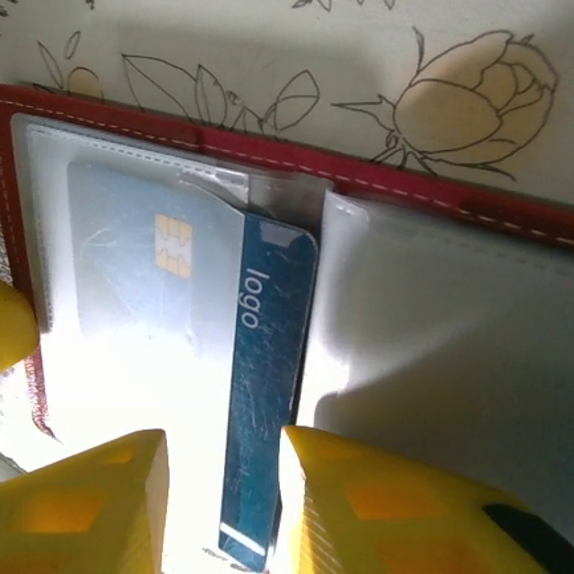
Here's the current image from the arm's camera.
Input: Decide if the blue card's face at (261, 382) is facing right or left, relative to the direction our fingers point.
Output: Left.
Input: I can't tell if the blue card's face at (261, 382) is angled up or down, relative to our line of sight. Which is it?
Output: Down.
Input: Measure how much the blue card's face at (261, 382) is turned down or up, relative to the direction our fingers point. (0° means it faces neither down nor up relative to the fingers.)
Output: 0°.
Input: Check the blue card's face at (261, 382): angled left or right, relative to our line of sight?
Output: Left.
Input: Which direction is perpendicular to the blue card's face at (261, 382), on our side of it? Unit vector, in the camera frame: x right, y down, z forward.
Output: x=-0.49, y=0.39, z=-0.78
